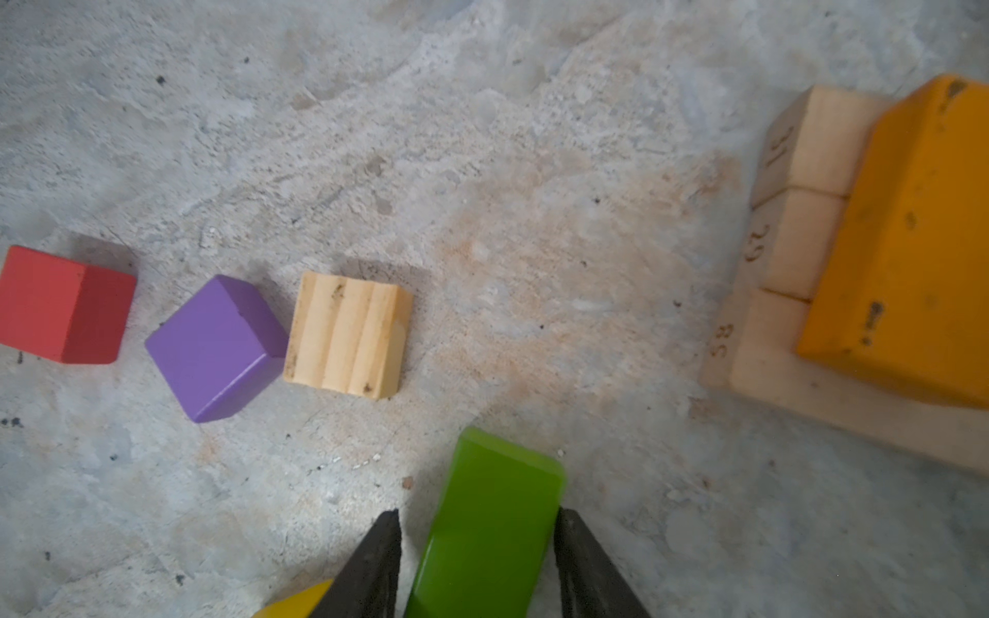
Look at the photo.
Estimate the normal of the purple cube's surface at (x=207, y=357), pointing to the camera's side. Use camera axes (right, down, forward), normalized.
(-0.06, -0.12, -0.99)
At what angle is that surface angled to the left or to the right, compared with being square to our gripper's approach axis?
left by 8°
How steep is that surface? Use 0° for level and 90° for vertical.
0°
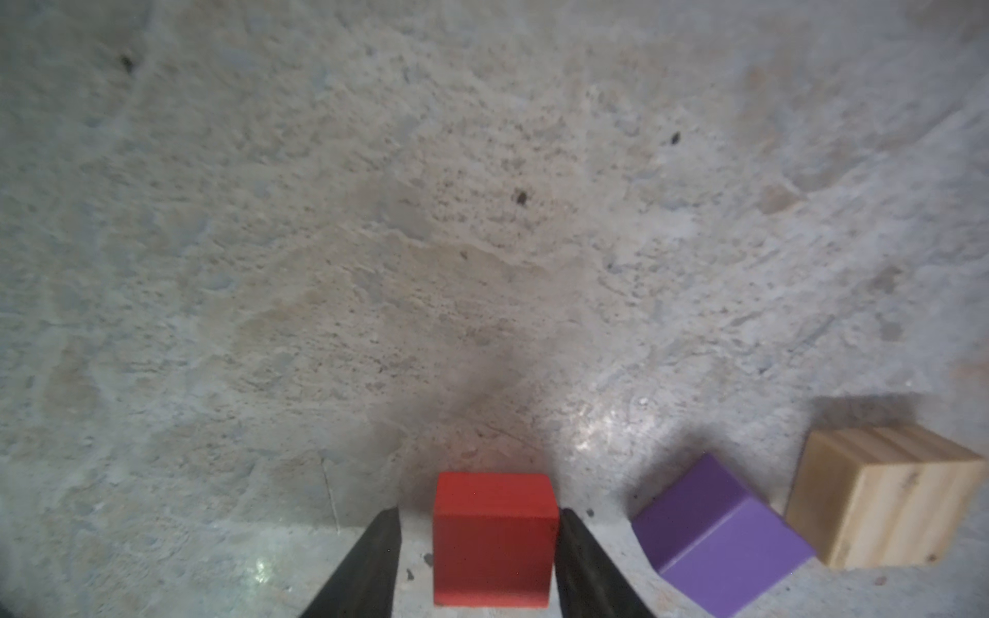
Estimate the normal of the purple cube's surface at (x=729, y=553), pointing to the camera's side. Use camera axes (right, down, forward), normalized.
(0.06, 0.26, -0.96)
